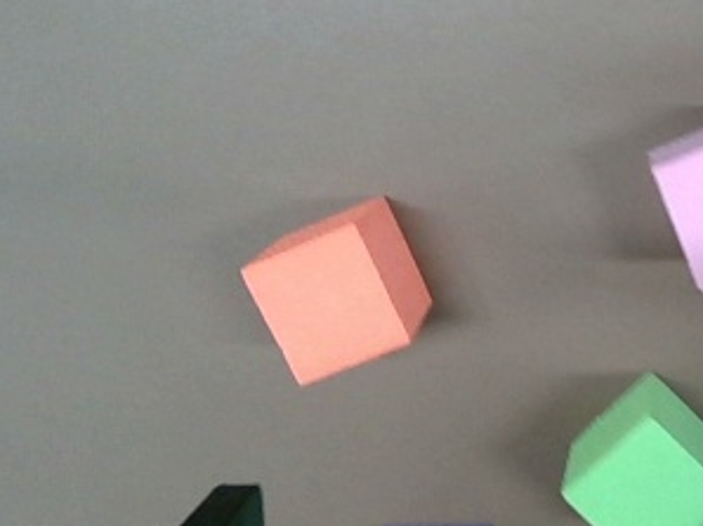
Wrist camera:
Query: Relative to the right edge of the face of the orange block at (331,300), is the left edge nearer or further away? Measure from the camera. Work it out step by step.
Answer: Normal (right, down, forward): [-0.27, 0.24, -0.93]
Result: further away
